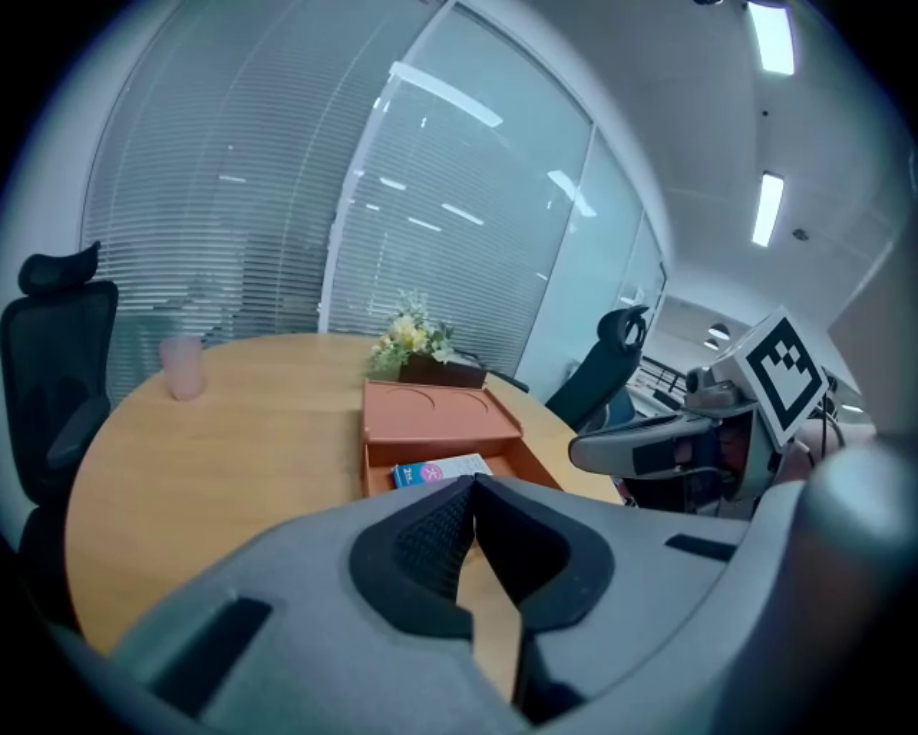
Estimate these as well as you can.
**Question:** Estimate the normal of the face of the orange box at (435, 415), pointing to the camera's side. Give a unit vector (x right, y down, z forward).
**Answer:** x=0.28, y=-0.89, z=-0.35

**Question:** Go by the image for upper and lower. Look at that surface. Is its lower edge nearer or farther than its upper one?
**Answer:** nearer

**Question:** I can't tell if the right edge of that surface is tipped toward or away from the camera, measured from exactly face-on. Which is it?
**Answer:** away

